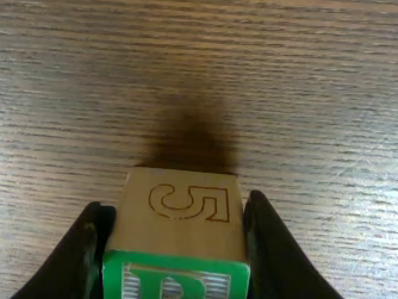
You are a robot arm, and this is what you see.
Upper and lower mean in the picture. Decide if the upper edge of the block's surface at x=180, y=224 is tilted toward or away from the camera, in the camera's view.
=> Away.
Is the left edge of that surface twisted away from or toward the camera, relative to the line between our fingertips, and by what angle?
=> Toward by 3 degrees.
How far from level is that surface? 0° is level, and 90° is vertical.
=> 90 degrees.
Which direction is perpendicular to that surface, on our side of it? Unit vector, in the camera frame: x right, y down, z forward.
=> (0.09, -0.87, -0.48)
